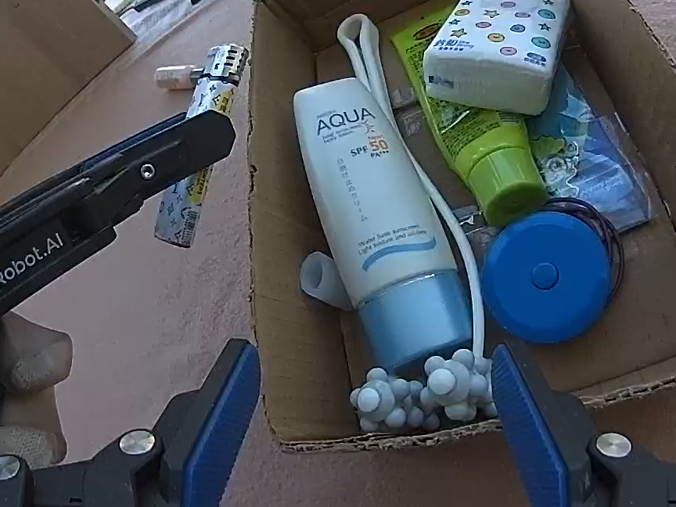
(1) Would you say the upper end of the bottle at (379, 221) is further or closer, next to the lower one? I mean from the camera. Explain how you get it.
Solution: Ends: upper (324, 81); lower (434, 362)
Axis, lower to upper (right, down, forward): [-0.30, -0.87, 0.39]
Result: further
